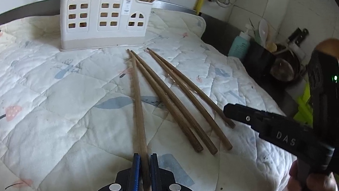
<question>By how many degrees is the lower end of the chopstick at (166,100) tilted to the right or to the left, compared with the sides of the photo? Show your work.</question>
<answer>Ends: lower (200,151); upper (129,51)
Result: 35 deg right</answer>
